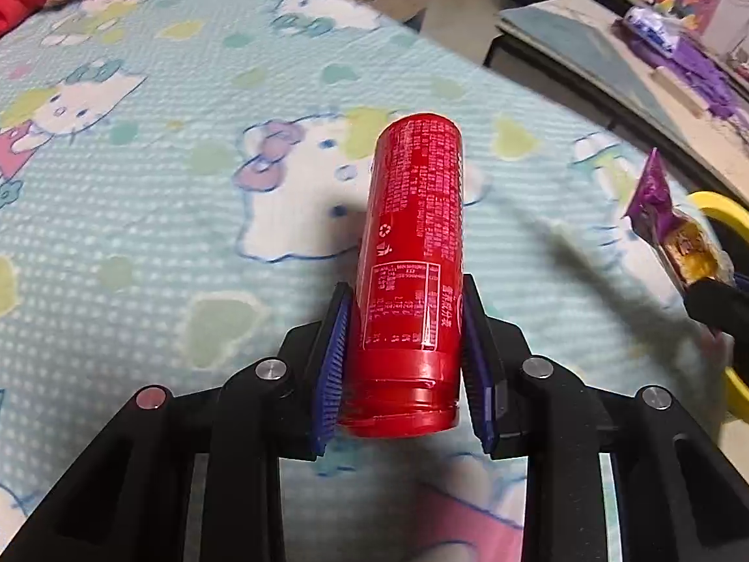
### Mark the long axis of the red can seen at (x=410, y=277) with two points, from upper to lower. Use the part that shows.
(x=424, y=113) and (x=393, y=439)

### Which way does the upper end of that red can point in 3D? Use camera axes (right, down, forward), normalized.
[0.12, -0.93, 0.33]

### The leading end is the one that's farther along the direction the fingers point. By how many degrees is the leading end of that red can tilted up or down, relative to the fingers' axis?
Up by 43 degrees.

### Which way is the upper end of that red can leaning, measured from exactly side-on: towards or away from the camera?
Away.

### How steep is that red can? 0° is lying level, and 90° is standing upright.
11 degrees.

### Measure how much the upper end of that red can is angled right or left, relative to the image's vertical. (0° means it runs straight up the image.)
Right by 5 degrees.

